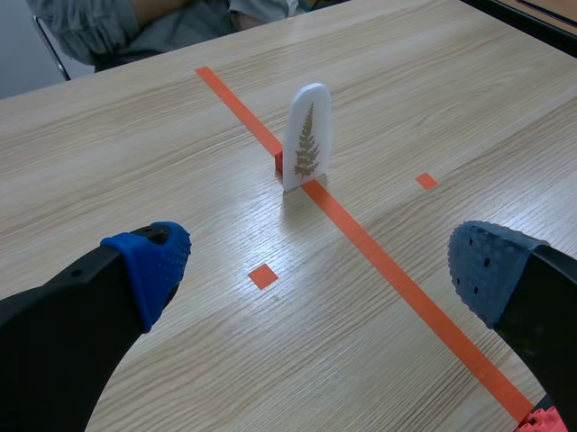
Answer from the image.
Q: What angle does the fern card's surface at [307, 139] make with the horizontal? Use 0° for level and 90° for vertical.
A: 88°
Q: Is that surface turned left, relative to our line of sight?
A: No
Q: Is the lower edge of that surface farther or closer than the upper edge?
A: Farther
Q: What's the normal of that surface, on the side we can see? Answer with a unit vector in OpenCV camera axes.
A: [0.52, 0.70, -0.50]
